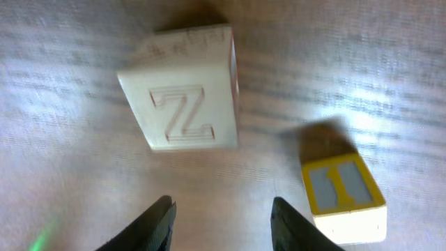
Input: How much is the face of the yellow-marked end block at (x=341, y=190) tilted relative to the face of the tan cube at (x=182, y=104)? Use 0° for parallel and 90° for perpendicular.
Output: 88°
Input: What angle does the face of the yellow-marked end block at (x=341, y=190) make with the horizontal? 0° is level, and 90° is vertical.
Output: 89°
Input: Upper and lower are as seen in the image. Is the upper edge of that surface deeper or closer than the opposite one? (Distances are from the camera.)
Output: Deeper
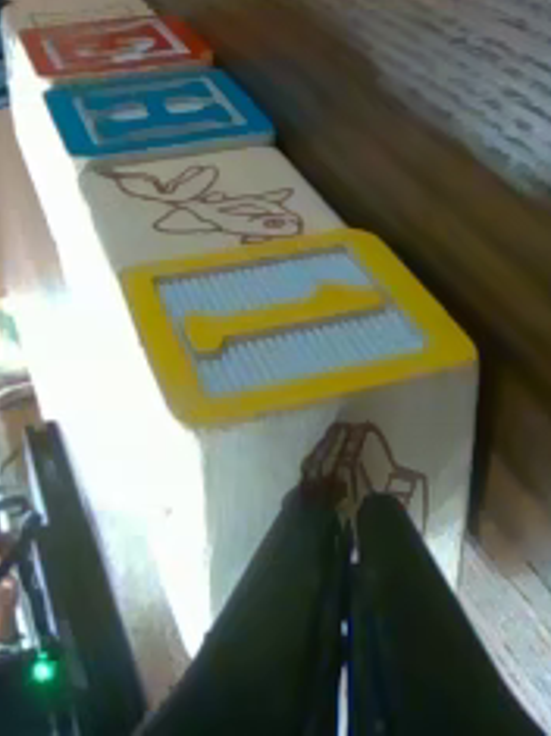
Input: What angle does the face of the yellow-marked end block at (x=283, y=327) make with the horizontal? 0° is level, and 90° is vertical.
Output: 88°
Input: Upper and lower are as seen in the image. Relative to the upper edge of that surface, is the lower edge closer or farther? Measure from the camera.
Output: Closer
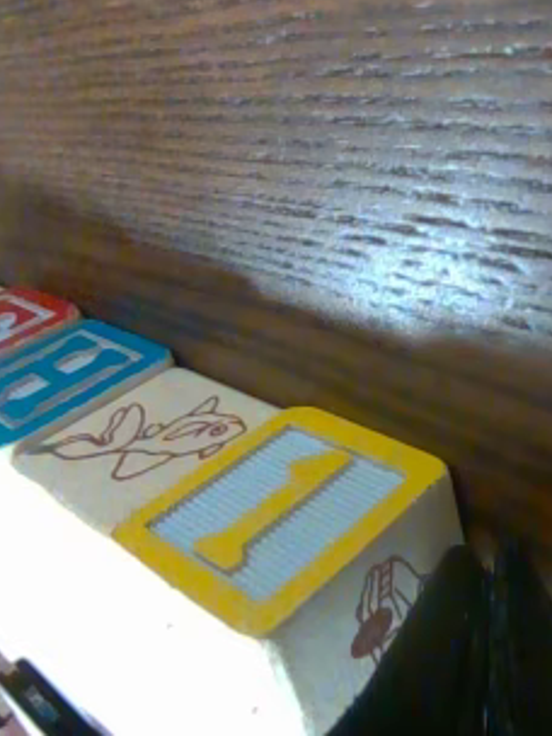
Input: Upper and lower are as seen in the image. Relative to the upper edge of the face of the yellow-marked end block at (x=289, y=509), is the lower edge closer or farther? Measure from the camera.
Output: Closer
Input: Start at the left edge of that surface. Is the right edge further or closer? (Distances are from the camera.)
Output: Closer
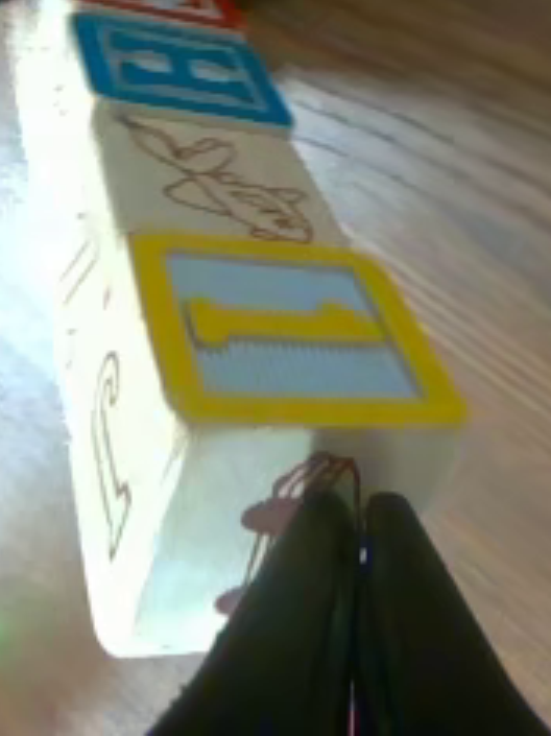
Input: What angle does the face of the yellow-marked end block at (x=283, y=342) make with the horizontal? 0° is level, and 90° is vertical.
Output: 85°
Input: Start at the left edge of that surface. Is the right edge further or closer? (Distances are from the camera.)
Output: Further
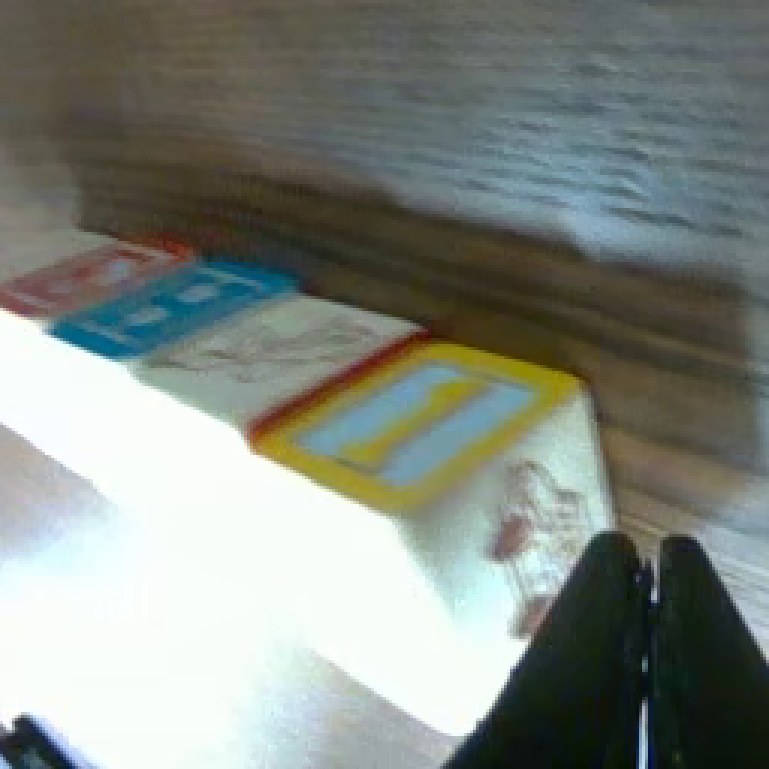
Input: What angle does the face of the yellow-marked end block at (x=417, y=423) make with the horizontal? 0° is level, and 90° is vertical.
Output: 88°
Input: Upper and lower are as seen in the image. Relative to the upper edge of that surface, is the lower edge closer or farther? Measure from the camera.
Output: Closer
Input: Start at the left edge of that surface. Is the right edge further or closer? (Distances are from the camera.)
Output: Closer
